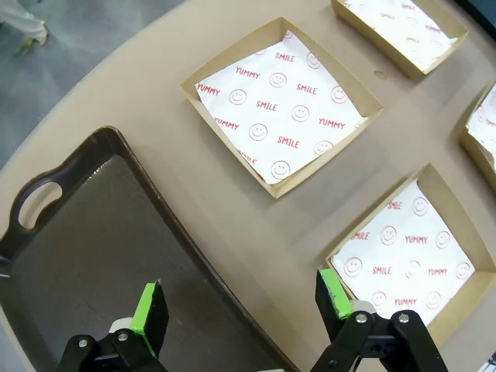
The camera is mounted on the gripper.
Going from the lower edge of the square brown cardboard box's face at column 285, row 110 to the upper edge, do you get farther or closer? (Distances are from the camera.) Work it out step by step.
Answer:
Normal (right, down, forward): (-0.09, -0.17, -0.98)
Result: farther
